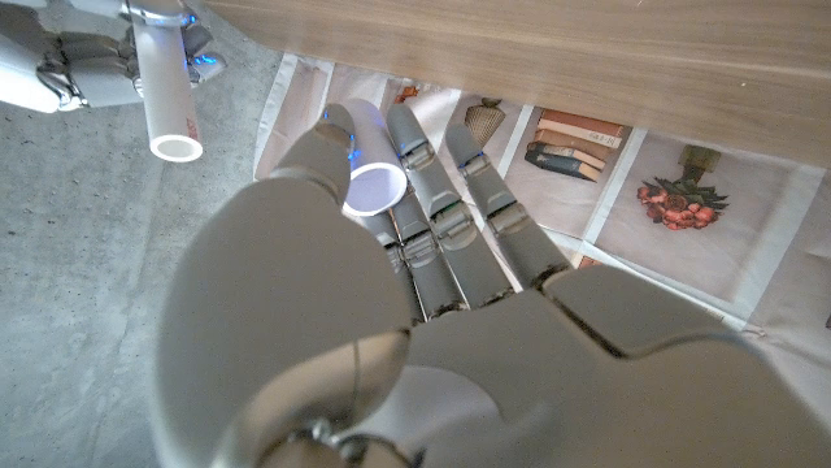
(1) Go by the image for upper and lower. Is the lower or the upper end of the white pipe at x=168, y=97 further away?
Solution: Upper.
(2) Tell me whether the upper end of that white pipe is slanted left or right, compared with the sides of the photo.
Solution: Left.
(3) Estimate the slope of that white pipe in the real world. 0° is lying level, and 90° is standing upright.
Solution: 46°.
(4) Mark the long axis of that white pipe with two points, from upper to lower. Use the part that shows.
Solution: x=154, y=22 and x=180, y=161
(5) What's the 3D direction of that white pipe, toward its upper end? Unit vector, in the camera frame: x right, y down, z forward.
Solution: (-0.32, -0.93, 0.20)
